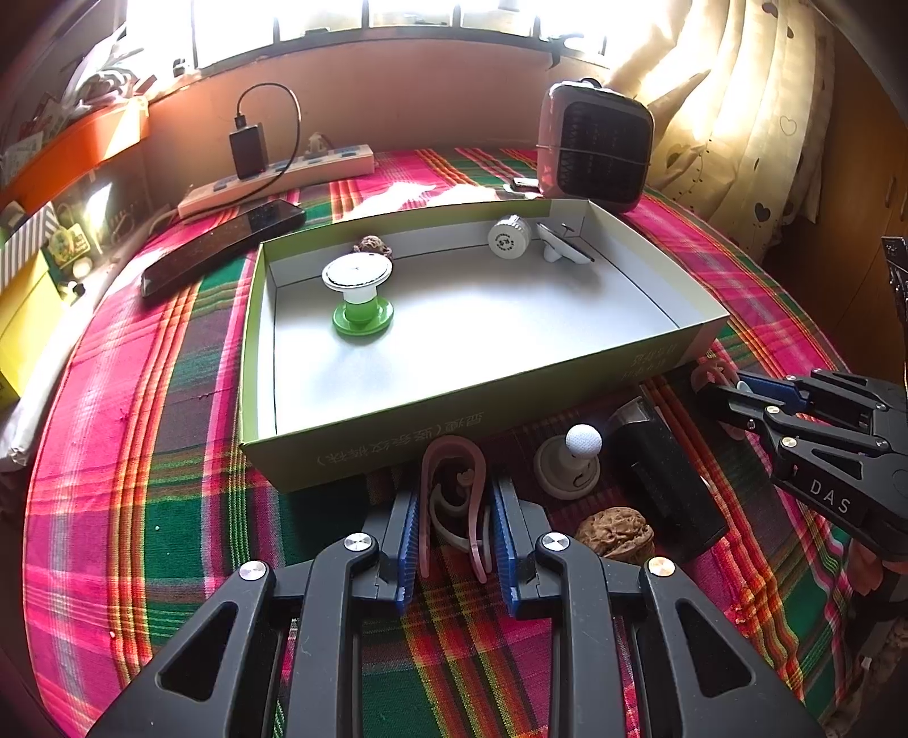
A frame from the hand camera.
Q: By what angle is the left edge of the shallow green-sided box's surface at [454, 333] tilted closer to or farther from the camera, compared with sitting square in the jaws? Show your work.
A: Normal (right, down, forward): [0.05, -0.65, -0.76]
Line between the fingertips: [1.00, 0.01, 0.01]
Result: Closer to the camera by 2°
